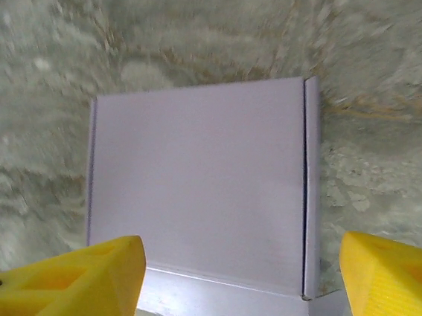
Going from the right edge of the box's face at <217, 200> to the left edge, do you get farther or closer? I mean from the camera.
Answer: Farther.
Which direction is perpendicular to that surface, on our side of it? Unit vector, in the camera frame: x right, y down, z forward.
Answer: x=-0.48, y=-0.02, z=-0.88
